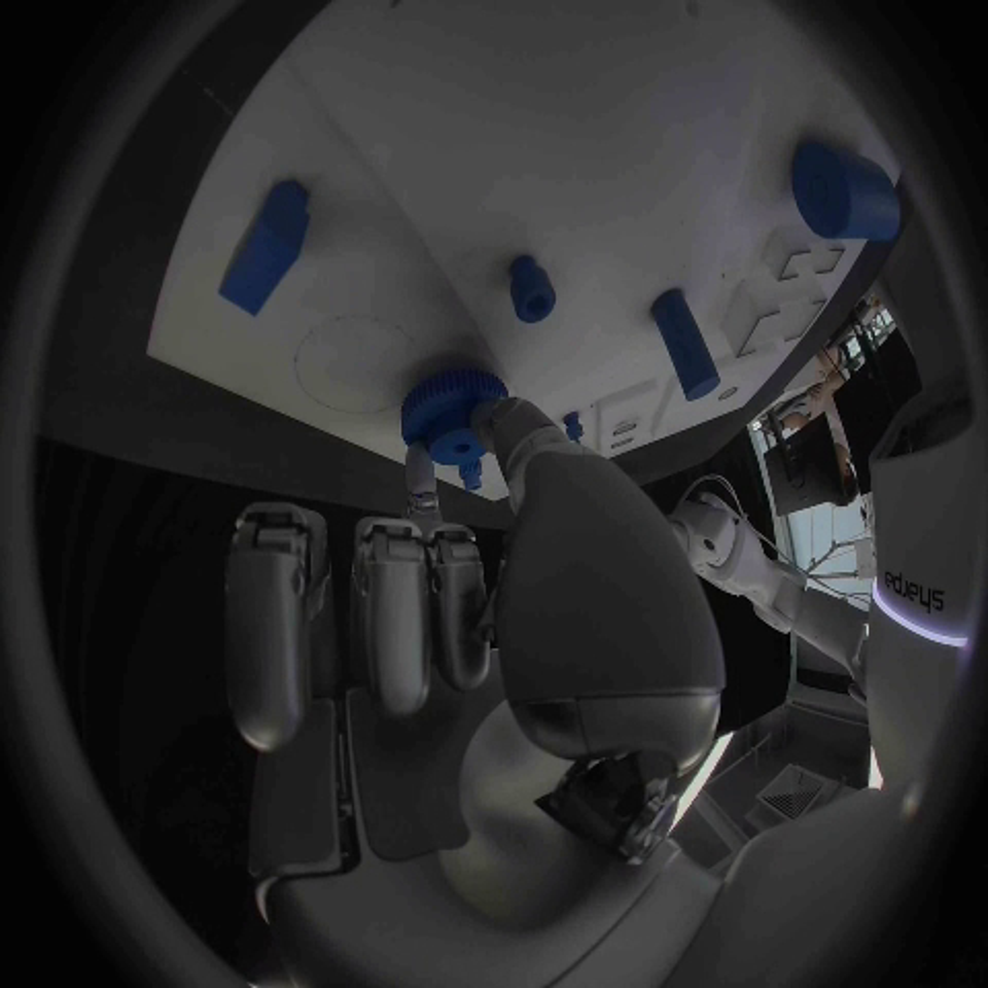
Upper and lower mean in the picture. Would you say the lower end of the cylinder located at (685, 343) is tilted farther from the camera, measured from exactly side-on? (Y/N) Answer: N
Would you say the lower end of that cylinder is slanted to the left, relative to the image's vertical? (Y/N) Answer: N
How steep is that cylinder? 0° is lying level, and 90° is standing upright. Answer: 90 deg.
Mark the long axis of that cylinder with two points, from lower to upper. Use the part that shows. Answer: (705, 394) and (662, 294)
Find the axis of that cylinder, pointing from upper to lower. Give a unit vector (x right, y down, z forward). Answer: (0.20, 0.95, -0.22)
